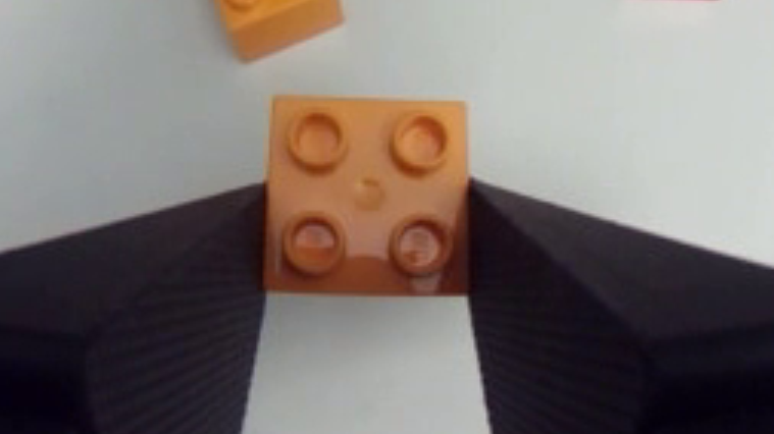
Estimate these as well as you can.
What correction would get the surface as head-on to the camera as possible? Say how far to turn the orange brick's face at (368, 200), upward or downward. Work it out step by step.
Normal (right, down, forward): [0.06, -0.13, -0.99]
Result: Turn it 9° downward

